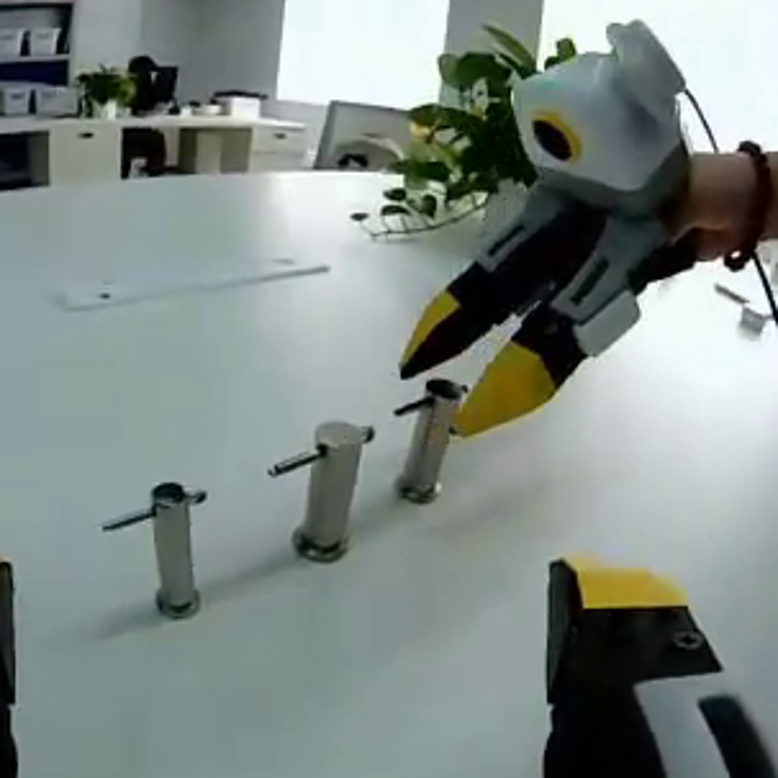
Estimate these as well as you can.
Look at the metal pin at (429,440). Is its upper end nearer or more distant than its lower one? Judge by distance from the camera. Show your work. Ends: upper (445,379); lower (412,502)
Axis, lower to upper (right, down, forward): (0.16, -0.85, -0.51)
Result: Nearer.
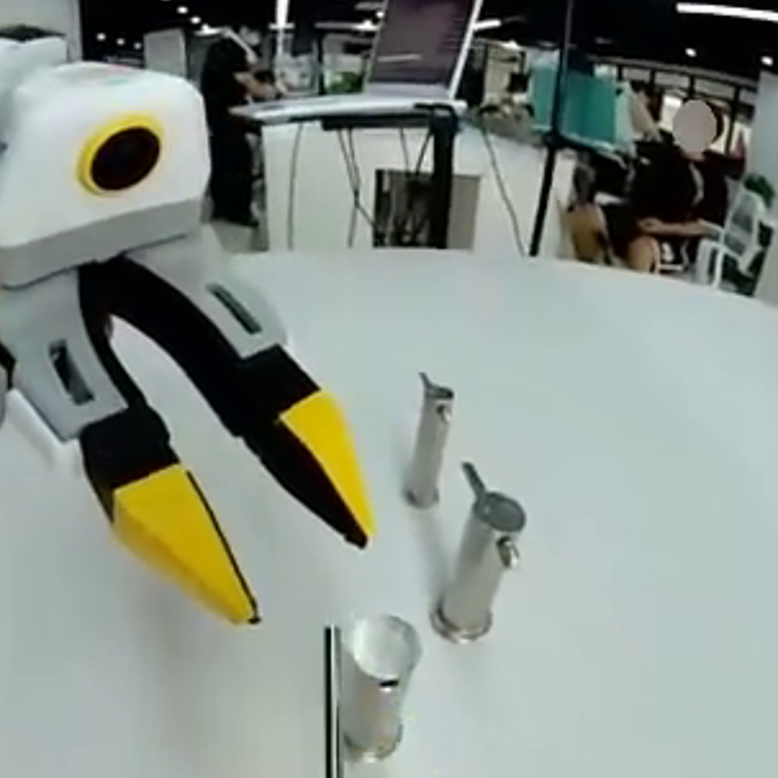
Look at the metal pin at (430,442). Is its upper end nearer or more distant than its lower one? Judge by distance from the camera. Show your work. Ends: upper (443,377); lower (416,507)
Axis, lower to upper (right, down, forward): (0.11, -0.84, -0.52)
Result: Nearer.
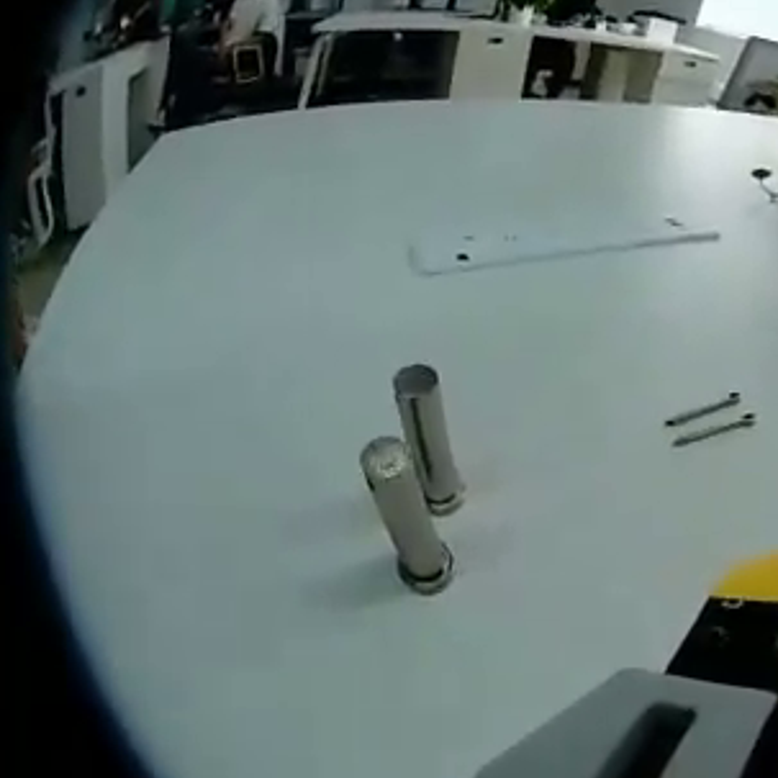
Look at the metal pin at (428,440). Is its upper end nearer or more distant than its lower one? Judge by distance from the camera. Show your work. Ends: upper (411,365); lower (451,513)
Axis, lower to upper (right, down, forward): (-0.20, -0.78, -0.59)
Result: Nearer.
